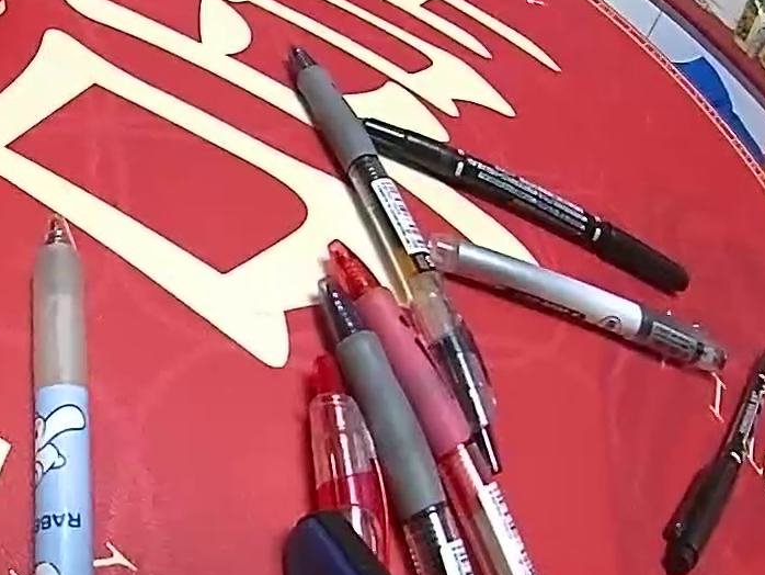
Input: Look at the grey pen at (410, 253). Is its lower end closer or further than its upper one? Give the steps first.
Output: Ends: lower (501, 473); upper (290, 49)
Axis, upper to lower (right, down, forward): [0.38, 0.81, -0.45]
Result: Closer.
